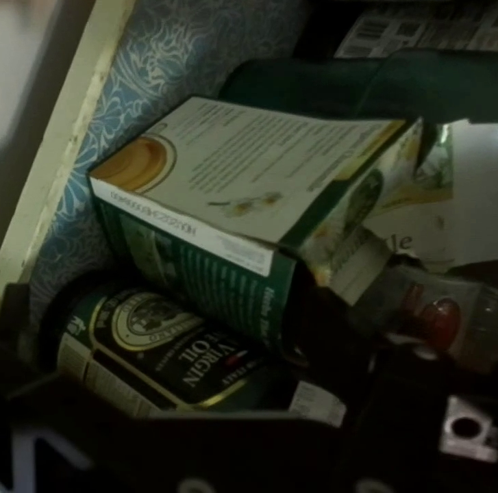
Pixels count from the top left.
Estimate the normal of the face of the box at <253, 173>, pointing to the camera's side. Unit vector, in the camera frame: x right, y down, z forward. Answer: x=-0.08, y=-0.72, z=-0.69
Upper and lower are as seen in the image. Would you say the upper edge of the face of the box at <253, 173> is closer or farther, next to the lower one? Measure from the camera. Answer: farther
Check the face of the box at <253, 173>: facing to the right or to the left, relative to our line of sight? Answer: left
